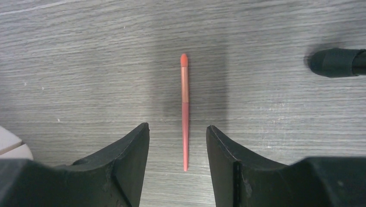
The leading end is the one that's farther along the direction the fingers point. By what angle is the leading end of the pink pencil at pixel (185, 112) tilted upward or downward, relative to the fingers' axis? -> 56° upward
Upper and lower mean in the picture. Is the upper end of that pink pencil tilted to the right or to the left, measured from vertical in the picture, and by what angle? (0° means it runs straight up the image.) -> 1° to the left
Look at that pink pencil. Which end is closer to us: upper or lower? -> the upper end
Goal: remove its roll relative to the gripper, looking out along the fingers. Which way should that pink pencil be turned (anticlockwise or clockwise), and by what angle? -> turn it 1° clockwise
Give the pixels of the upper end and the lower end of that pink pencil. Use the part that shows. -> (184, 54) and (185, 170)
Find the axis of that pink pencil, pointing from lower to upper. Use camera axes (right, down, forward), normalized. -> (-0.01, -0.97, -0.26)
